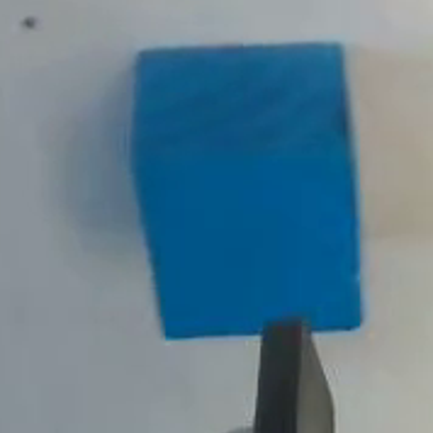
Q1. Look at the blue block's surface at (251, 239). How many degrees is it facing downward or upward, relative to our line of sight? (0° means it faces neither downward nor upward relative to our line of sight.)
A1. down by 33 degrees

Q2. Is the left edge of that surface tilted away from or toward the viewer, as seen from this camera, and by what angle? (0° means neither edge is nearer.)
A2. away by 1 degree

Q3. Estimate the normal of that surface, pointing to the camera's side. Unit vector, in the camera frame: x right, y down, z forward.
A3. (-0.03, 0.54, -0.84)

